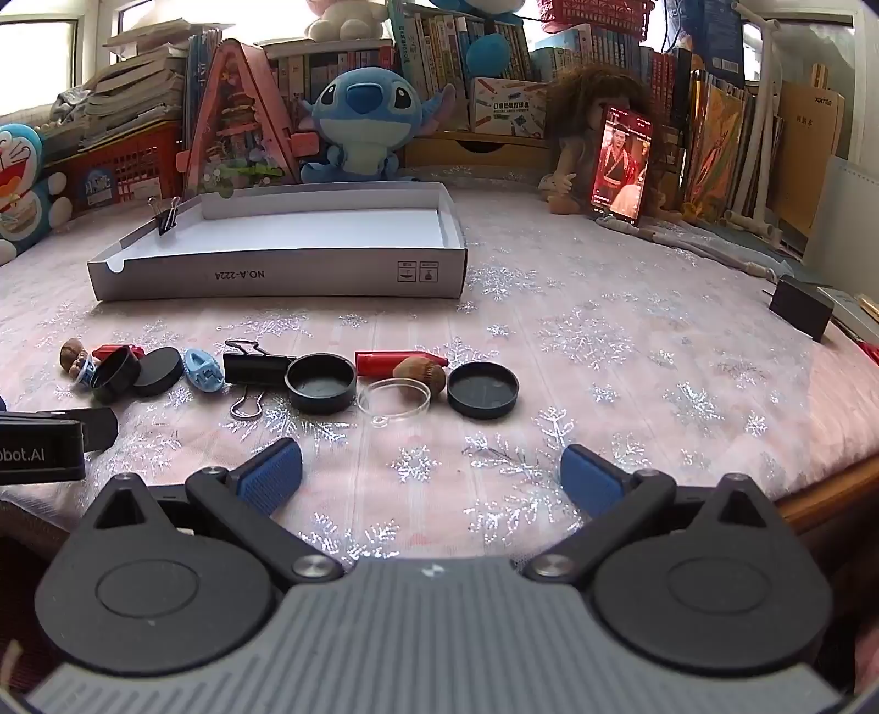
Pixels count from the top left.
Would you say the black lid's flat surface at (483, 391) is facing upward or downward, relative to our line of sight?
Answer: up
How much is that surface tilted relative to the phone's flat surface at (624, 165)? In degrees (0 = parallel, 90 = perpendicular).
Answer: 70 deg
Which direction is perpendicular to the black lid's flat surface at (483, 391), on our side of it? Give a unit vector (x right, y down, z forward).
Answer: [0.00, -0.80, -0.60]
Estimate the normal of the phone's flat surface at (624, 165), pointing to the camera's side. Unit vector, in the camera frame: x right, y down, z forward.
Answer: [-0.02, 0.29, -0.96]
